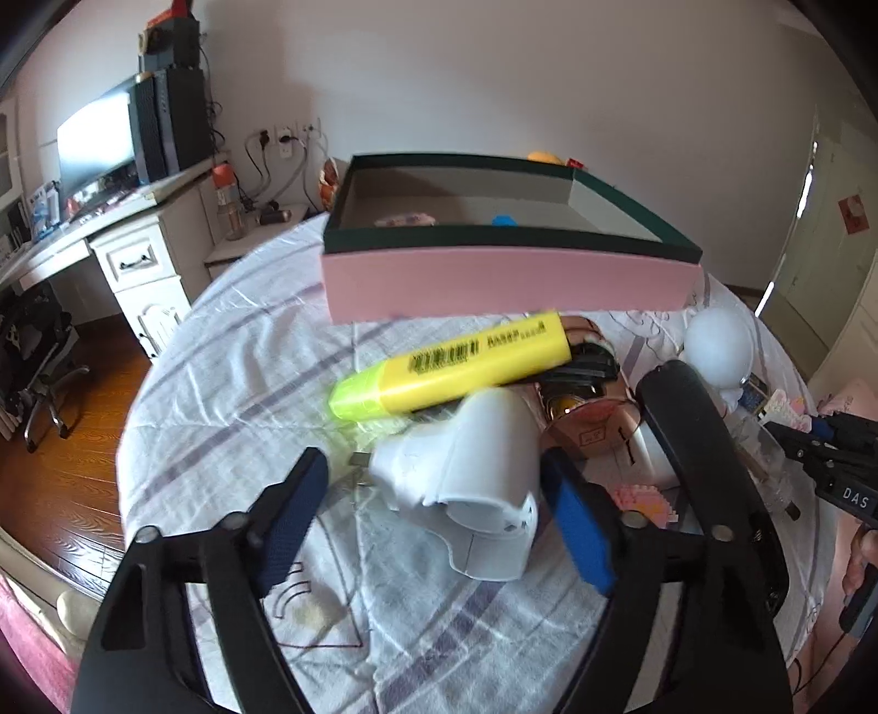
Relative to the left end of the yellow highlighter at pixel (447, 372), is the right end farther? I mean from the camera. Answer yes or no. No
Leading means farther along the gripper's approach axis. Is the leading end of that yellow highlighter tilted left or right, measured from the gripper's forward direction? Left
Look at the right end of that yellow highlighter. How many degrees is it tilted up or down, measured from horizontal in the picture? 17 deg up
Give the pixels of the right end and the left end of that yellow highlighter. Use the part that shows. (566, 334) and (328, 407)
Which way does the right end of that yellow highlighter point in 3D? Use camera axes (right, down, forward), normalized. [0.90, -0.29, -0.34]
